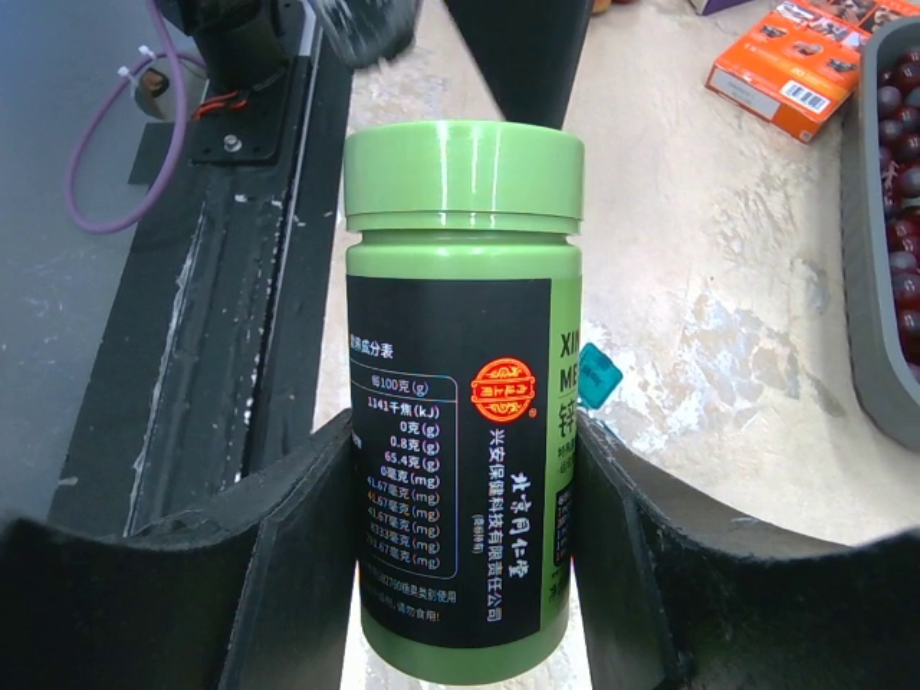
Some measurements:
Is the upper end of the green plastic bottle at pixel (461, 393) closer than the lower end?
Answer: yes
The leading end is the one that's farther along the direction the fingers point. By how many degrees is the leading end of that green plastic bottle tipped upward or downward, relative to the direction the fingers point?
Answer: upward by 51°
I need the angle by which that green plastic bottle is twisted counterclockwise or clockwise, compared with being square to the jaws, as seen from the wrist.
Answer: clockwise by 1°
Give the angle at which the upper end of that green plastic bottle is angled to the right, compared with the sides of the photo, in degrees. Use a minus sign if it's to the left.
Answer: 0
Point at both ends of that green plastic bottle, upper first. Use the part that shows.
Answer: (463, 121) and (459, 683)
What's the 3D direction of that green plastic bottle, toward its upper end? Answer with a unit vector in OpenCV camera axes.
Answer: x=0.01, y=-0.98, z=-0.18
